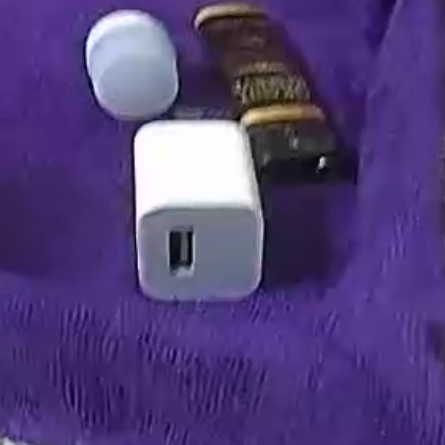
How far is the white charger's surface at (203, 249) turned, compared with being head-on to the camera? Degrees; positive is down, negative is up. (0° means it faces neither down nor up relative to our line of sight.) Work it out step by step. Normal (right, down, forward): [0.08, 0.62, -0.78]
Result: 40
